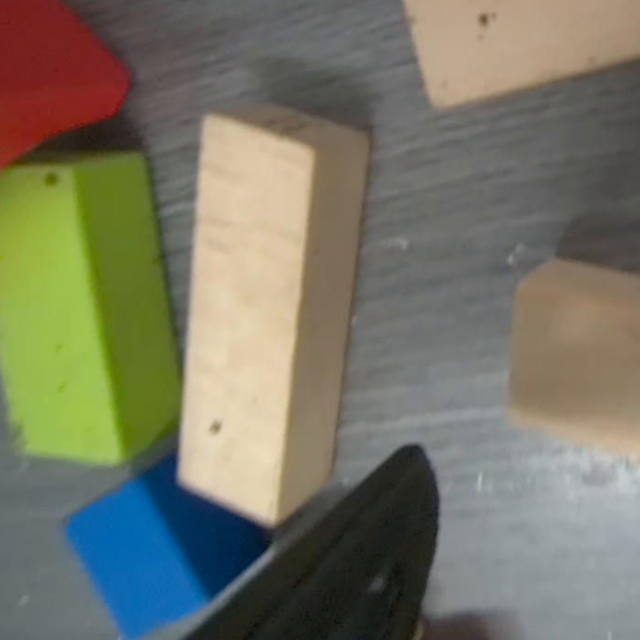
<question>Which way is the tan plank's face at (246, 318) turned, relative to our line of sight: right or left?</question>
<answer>left</answer>
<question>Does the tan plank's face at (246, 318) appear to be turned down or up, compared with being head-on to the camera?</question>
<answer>down</answer>
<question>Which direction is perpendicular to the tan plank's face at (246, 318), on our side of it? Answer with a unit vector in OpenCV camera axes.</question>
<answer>(-0.65, 0.39, -0.65)</answer>
